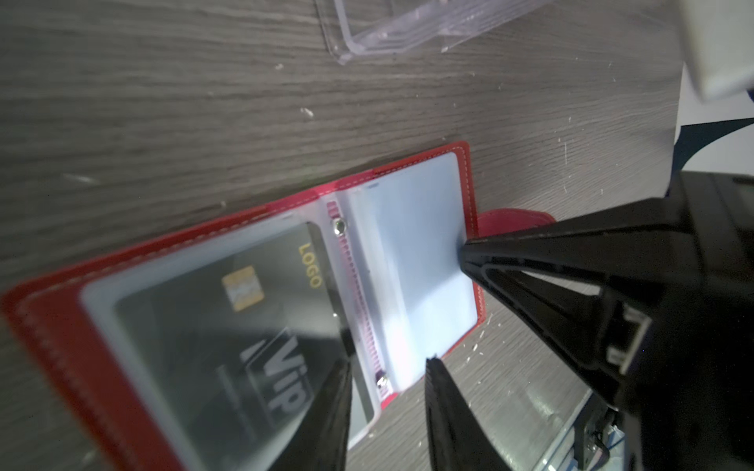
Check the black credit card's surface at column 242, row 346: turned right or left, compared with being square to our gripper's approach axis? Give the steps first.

Normal (right, down, forward): (0.53, 0.10, -0.84)
Fingers: (0.01, -0.47, 0.88)
Result: Right.

